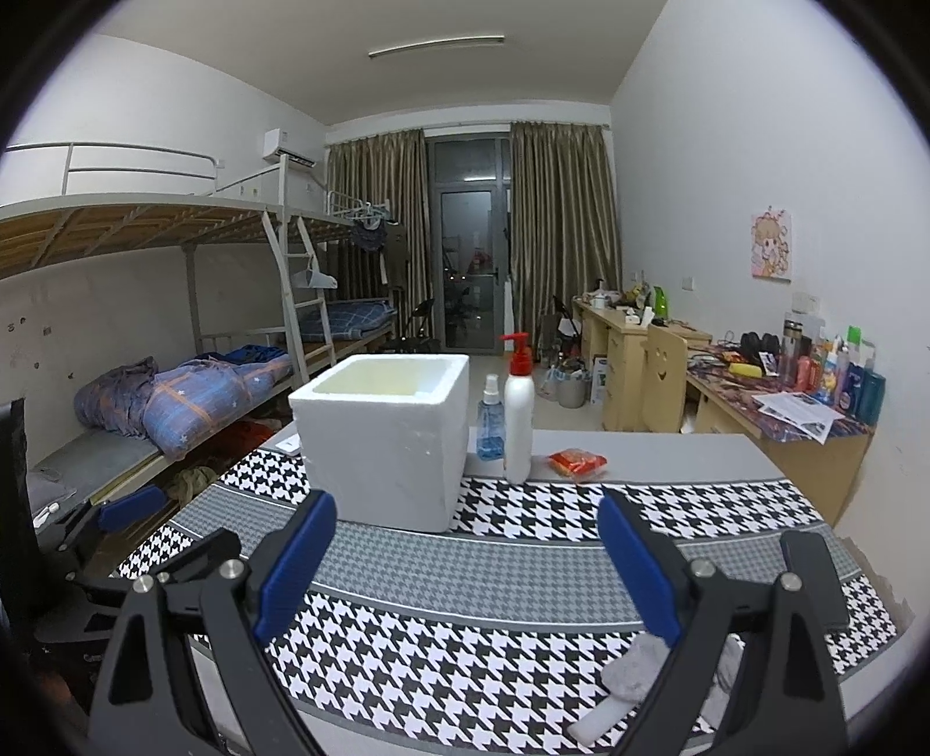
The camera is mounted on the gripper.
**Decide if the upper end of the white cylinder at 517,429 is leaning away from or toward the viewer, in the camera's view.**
toward

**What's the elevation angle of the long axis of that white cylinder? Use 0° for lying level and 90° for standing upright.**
87°

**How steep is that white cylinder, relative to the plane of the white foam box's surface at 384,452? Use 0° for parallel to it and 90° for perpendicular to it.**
3°

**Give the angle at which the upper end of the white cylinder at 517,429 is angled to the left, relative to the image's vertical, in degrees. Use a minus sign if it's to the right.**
-1

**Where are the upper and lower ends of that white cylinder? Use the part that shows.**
518,375 and 516,483

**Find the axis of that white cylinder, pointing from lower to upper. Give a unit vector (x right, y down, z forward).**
x=-0.03, y=-0.97, z=-0.25

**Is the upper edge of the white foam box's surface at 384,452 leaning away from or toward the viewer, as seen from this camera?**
toward

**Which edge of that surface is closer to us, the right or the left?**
right

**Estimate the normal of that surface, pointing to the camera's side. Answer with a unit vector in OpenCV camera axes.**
x=-0.14, y=0.31, z=-0.94

